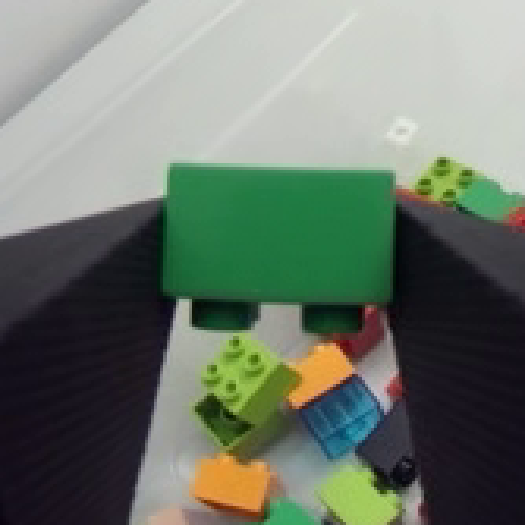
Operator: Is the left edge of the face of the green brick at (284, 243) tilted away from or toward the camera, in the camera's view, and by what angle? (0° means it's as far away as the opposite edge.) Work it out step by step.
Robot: Normal (right, down, forward): x=-0.07, y=0.09, z=-0.99
Result: 2 deg away from the camera
